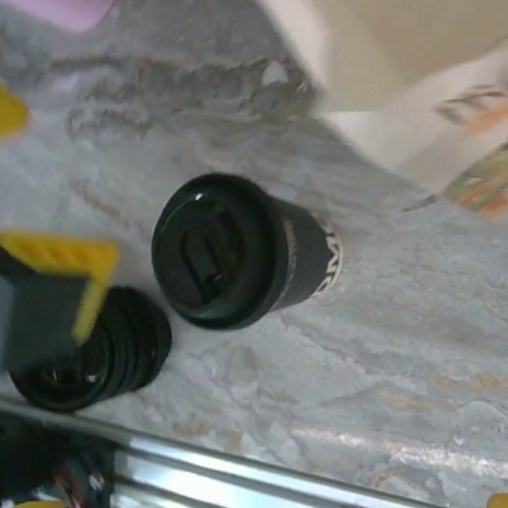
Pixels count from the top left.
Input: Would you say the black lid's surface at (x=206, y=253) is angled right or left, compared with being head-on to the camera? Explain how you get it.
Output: Normal (right, down, forward): [-0.55, -0.05, -0.83]
Result: left
